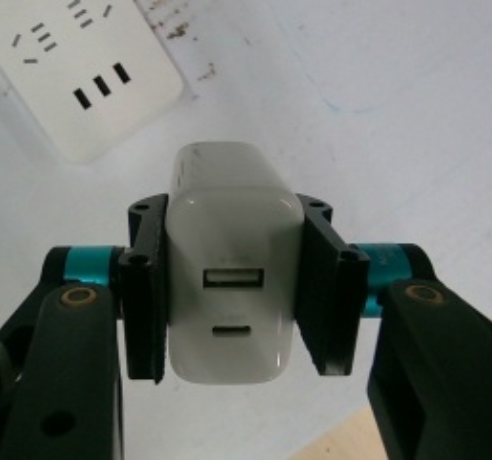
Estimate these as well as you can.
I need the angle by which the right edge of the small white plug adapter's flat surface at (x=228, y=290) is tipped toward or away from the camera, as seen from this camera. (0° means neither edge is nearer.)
6° away
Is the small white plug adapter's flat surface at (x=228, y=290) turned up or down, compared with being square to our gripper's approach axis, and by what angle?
1° down
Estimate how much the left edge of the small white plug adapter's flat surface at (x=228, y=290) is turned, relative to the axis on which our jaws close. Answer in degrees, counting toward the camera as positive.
0
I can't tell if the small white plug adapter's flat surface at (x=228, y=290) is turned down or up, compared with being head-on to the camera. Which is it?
down
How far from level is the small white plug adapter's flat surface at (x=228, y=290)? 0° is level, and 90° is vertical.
14°
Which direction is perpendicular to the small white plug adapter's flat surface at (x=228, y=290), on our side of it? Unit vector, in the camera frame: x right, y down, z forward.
[0.14, 0.32, -0.94]
